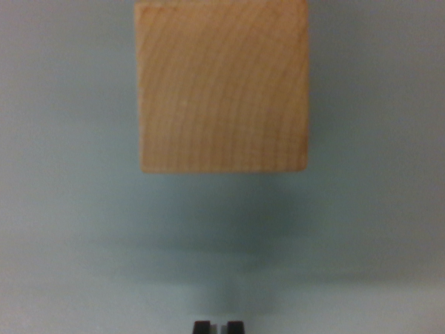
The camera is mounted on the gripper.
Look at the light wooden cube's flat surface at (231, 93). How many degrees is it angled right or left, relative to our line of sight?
Right by 2°
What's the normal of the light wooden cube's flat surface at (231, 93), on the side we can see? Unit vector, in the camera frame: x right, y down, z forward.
(0.01, 0.04, -1.00)
